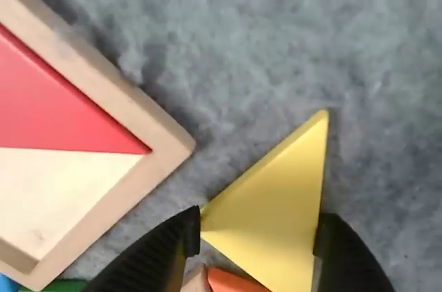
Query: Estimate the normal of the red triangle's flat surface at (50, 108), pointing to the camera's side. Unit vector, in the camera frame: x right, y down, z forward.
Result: (-0.12, 0.48, -0.87)
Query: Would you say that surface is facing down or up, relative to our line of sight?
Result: down
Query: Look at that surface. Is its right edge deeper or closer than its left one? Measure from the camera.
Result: closer
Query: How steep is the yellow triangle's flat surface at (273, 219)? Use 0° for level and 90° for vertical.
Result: 2 degrees
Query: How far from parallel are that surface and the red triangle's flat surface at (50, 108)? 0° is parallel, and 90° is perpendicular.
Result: 3 degrees
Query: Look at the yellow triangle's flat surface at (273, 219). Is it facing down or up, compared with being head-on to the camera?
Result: down
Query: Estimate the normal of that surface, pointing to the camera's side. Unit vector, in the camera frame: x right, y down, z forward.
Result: (-0.15, 0.44, -0.89)
